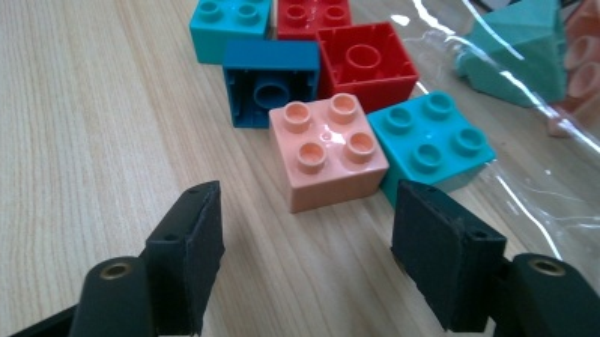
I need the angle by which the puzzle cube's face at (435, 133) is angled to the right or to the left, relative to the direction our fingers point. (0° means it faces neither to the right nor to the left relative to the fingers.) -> 2° to the left
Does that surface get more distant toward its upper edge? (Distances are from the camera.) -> yep
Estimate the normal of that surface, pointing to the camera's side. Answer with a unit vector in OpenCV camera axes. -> (0.04, -0.47, -0.88)
